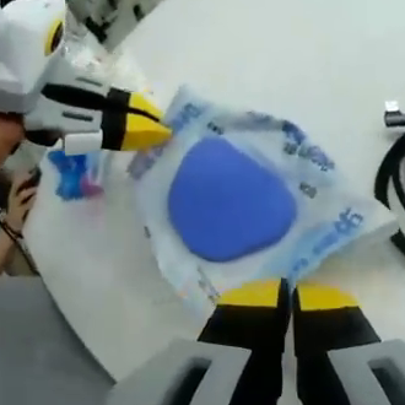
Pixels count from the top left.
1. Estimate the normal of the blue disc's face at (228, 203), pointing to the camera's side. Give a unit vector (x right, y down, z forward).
(-0.59, -0.39, -0.71)
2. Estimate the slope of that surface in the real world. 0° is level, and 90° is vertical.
2°
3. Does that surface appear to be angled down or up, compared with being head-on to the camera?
Up
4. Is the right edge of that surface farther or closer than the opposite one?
Closer
